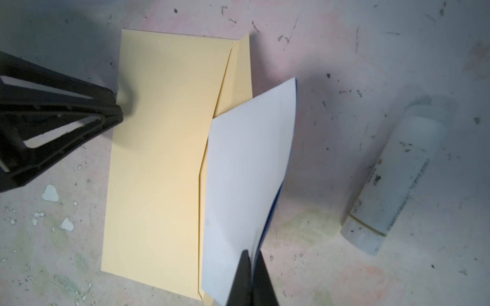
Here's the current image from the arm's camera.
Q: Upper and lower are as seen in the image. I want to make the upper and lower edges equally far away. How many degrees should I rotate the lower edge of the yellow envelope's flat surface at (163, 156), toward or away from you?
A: turn it toward me by 3°
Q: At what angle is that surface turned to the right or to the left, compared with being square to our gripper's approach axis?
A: to the left by 10°
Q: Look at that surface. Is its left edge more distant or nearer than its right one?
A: more distant
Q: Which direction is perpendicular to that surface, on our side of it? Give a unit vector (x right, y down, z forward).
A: x=-0.17, y=0.02, z=-0.99
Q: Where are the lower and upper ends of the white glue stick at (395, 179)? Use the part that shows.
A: (356, 246) and (442, 96)
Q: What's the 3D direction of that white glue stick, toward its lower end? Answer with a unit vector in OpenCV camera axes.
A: x=-0.43, y=0.90, z=0.10
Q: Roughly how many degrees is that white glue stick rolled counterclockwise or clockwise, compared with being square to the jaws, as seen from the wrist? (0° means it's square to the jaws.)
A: clockwise by 27°
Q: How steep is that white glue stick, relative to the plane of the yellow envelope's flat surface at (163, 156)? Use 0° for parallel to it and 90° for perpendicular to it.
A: 0°
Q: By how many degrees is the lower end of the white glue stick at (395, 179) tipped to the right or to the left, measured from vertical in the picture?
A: to the left by 30°
